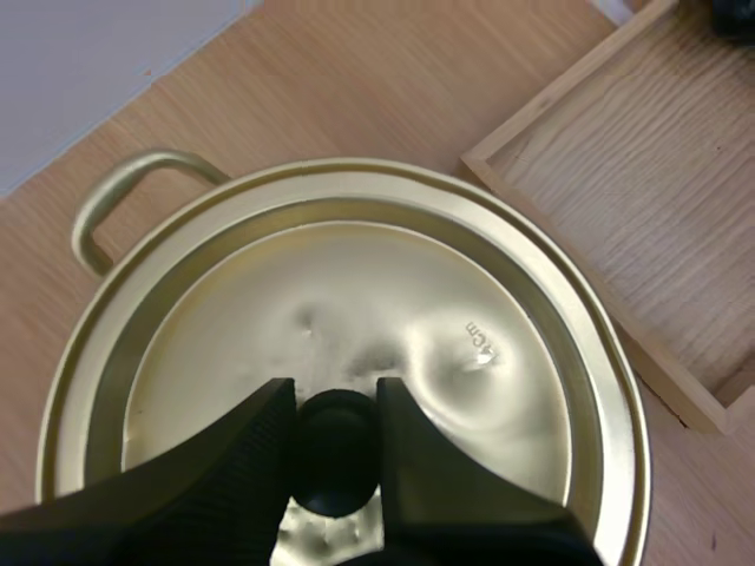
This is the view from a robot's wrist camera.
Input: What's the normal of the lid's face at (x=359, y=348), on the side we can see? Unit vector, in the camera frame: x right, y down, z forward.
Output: x=-0.04, y=-0.11, z=-0.99
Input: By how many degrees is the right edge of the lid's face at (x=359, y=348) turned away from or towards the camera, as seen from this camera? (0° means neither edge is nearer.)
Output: 5° towards the camera
